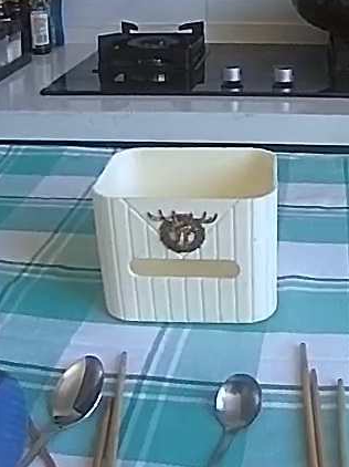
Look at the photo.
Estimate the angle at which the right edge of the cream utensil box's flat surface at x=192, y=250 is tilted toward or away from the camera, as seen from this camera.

7 degrees toward the camera.

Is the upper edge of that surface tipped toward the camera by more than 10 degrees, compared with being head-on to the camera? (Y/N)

Y

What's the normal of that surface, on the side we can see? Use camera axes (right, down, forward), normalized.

[-0.13, 0.45, -0.88]

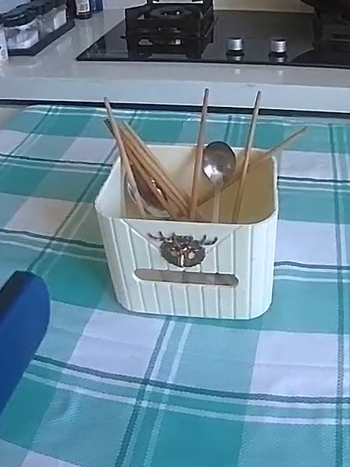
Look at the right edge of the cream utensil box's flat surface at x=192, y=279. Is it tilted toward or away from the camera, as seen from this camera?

Toward the camera.

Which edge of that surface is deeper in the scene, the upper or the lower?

The lower edge.

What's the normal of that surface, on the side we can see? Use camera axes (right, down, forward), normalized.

[-0.16, 0.66, -0.74]

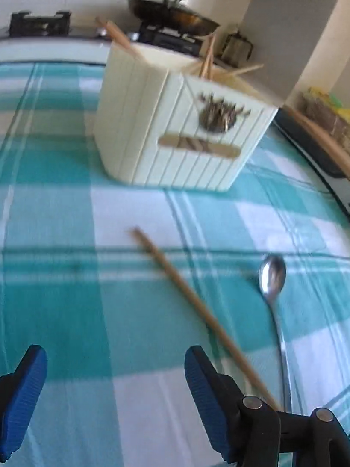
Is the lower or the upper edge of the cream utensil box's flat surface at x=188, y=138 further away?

The lower edge.

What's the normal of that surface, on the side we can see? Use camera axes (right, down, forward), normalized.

[0.31, 0.79, -0.53]

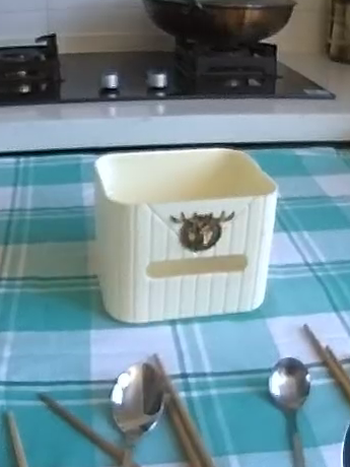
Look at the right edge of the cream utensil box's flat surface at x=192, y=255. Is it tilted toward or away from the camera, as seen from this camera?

Away from the camera.

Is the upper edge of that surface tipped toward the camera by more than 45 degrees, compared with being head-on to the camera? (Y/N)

N

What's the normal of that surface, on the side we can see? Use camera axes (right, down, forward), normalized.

[0.23, 0.46, -0.86]

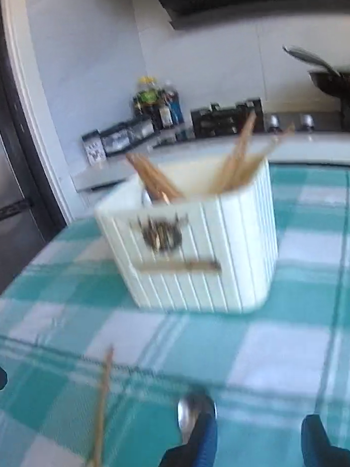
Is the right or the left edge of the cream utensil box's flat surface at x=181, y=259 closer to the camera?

The right edge.

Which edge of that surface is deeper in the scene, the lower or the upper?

The lower edge.

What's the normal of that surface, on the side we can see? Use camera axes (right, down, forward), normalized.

[-0.36, 0.52, -0.77]

